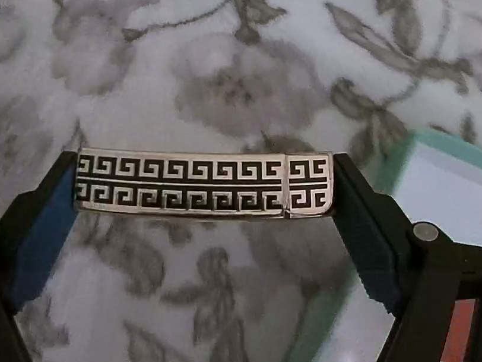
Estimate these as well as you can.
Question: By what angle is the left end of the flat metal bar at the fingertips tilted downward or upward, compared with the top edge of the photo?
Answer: 1 degree upward

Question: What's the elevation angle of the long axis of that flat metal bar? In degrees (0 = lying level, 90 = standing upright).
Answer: 1 degree

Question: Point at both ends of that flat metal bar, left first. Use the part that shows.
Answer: column 74, row 179 and column 335, row 185

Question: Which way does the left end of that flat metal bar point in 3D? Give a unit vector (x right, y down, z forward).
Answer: [-1.00, -0.01, -0.08]

